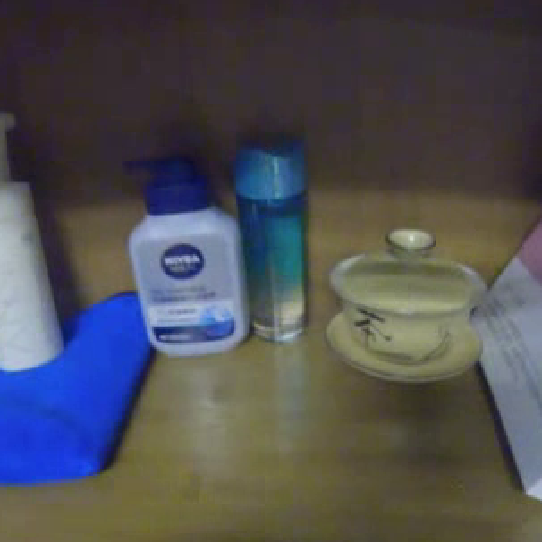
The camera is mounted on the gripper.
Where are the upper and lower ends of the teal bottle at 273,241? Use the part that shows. 260,141 and 286,343
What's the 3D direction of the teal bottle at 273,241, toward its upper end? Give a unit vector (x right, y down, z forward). x=-0.10, y=-0.88, z=-0.47
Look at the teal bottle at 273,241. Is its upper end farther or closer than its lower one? Closer
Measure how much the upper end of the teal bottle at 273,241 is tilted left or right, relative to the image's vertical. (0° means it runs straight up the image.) 7 degrees left
